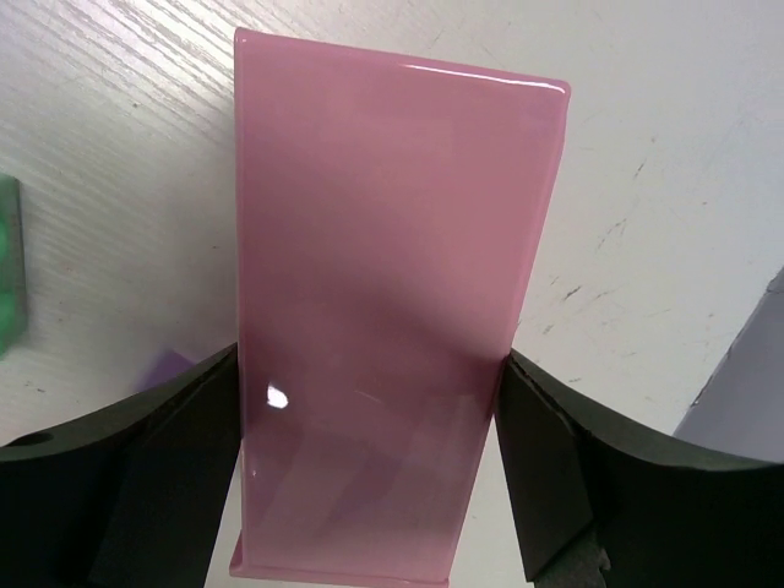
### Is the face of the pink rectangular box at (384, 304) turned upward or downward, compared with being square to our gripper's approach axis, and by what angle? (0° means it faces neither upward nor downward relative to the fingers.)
27 degrees up

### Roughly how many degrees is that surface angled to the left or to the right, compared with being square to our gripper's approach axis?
5 degrees right

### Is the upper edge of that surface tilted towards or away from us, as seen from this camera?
Towards

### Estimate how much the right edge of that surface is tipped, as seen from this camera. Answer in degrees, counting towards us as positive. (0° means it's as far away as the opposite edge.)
-3

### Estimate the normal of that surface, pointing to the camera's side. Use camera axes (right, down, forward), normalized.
(0.07, 0.39, -0.92)

